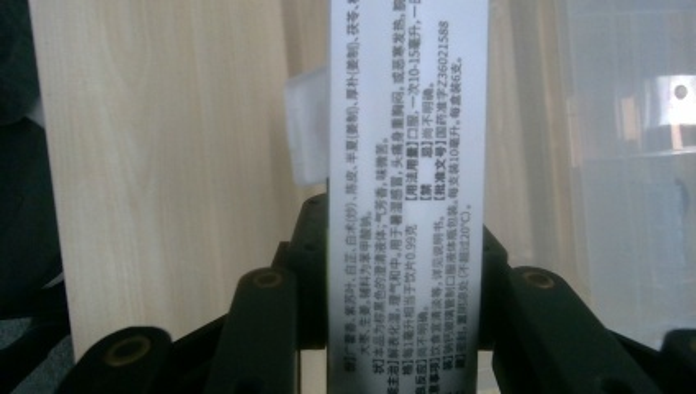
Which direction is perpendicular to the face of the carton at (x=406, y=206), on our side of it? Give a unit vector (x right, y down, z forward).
[0.02, 0.09, -1.00]

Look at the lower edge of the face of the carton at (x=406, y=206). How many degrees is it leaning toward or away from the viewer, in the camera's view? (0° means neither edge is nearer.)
Away by 7 deg

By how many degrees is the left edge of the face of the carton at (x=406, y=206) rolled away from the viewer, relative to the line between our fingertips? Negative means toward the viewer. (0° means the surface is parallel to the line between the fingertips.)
-1

